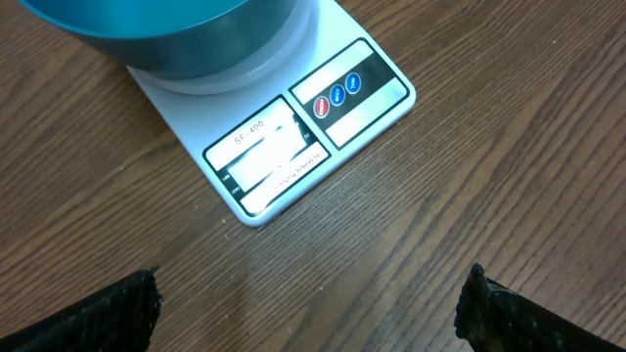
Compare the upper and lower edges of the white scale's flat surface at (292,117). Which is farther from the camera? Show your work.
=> Normal (right, down, forward): (0.03, -0.18, -0.98)
Result: upper
